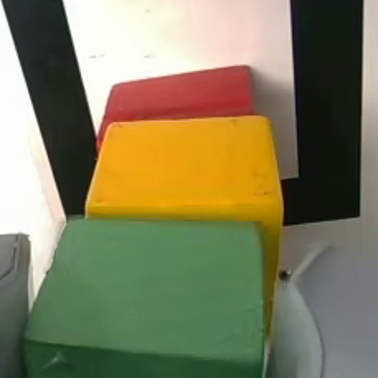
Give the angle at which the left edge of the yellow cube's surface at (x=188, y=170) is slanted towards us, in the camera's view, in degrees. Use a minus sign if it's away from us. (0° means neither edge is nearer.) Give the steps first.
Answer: Normal (right, down, forward): x=0.00, y=-0.84, z=-0.54
Result: -1
